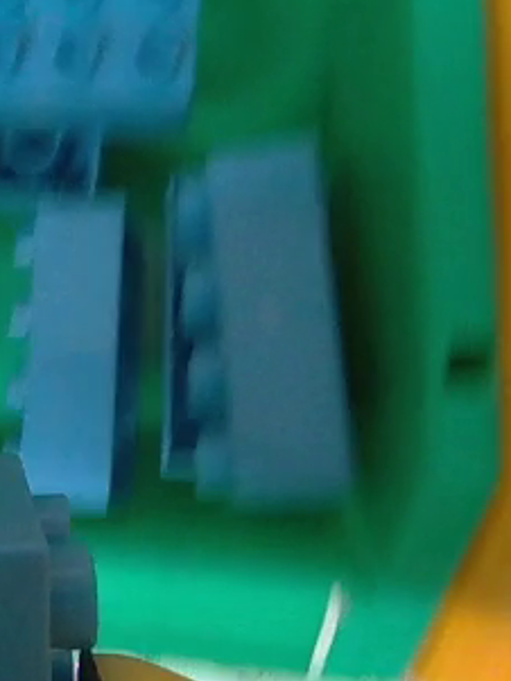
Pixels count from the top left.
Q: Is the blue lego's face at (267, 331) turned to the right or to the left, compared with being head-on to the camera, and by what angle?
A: 5° right
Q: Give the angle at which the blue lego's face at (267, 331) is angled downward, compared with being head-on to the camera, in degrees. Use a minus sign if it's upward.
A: -12
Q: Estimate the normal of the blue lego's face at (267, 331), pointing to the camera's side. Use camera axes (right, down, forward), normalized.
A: x=0.08, y=-0.20, z=-0.98
